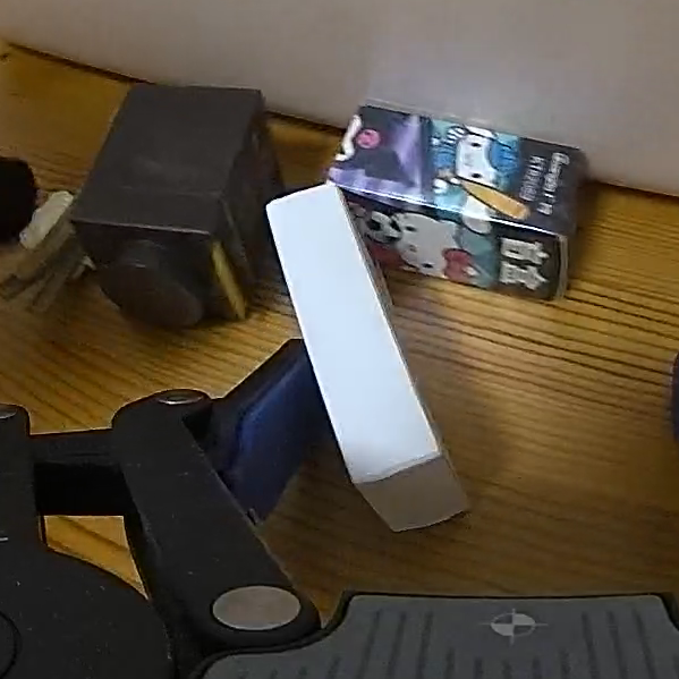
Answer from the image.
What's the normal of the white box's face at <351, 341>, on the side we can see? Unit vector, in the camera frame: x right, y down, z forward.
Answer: [-0.14, -0.51, -0.85]
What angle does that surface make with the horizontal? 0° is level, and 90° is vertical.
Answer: 1°
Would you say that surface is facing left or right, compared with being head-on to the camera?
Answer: Left
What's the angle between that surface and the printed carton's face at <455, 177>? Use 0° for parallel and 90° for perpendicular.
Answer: 4°
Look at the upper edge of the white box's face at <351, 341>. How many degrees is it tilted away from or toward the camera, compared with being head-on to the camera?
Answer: 31° away
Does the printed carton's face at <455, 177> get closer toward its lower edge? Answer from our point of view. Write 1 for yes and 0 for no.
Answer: 1
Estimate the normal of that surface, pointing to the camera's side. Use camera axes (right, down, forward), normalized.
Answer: [-0.14, -0.45, -0.88]
